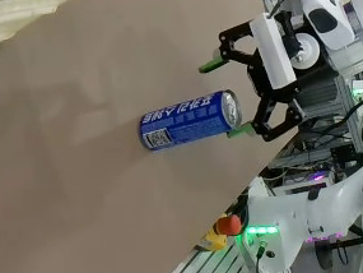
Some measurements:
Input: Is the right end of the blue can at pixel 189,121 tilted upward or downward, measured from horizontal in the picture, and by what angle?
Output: 16° up
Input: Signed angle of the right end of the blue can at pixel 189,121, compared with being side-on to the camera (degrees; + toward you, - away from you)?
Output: 29
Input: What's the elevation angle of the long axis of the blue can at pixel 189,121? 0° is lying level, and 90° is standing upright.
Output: 87°
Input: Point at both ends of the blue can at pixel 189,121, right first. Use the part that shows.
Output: 239,107 and 139,136
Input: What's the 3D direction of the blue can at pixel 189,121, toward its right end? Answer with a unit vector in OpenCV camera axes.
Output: x=0.84, y=-0.22, z=-0.50
